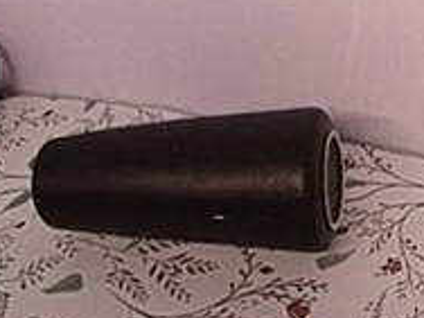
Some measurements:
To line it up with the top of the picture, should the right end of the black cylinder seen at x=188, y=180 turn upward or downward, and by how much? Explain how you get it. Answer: Ends: right x=341, y=181; left x=34, y=185
Result: Turn it down by 1 degree.
